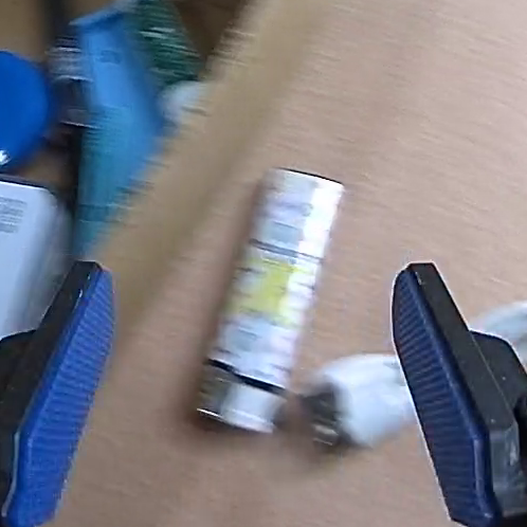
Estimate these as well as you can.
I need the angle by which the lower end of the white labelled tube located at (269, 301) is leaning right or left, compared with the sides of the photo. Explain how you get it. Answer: Ends: lower (230, 429); upper (306, 172)
Result: 17 deg left
